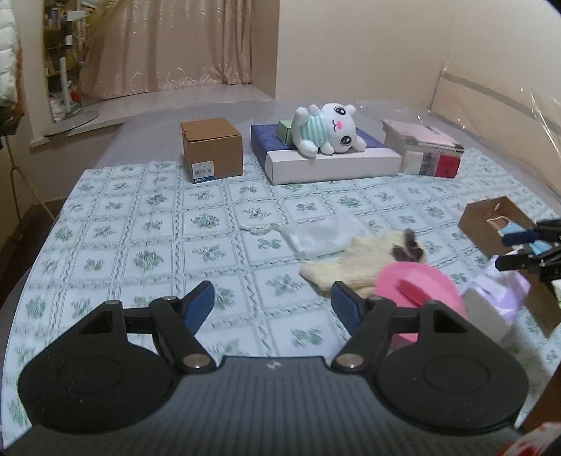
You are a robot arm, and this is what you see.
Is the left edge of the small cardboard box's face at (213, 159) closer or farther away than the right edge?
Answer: Closer.
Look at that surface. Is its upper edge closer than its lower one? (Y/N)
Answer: Y
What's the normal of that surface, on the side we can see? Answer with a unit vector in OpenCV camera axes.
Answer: (0.40, 0.54, -0.74)
